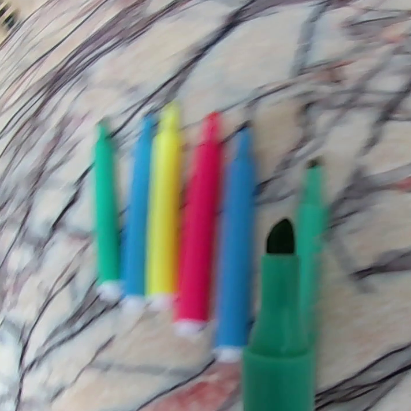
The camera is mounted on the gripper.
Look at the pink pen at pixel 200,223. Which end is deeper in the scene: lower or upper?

Upper

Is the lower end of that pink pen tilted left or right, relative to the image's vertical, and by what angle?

Left by 6 degrees

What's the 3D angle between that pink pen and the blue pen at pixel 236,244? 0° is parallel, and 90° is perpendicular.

1 degree

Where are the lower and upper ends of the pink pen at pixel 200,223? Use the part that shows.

190,335 and 215,112

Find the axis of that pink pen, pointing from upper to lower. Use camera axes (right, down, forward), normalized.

x=-0.11, y=0.93, z=-0.34

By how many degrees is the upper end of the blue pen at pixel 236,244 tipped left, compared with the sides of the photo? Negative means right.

-4

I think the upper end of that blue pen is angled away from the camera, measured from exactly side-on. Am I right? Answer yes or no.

Yes

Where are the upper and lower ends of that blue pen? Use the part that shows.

245,125 and 231,362

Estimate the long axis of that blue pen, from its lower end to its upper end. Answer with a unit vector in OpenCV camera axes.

x=0.09, y=-0.93, z=0.35

